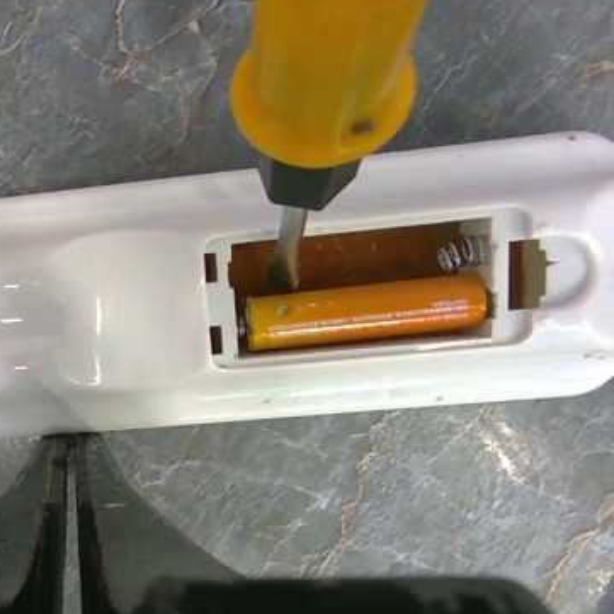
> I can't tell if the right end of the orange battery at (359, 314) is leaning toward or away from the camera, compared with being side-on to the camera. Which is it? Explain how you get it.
Ends: right (488, 301); left (245, 326)
Axis, left to right (right, down, forward): [0.98, -0.10, 0.17]
Result: Away.
